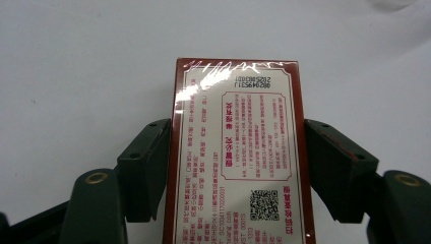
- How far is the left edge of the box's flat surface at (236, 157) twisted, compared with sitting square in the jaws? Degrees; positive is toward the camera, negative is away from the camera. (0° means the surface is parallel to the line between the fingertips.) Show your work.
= Normal (right, down, forward): x=0.01, y=-0.29, z=-0.96
Line between the fingertips: x=1.00, y=0.00, z=0.00
Result: 1
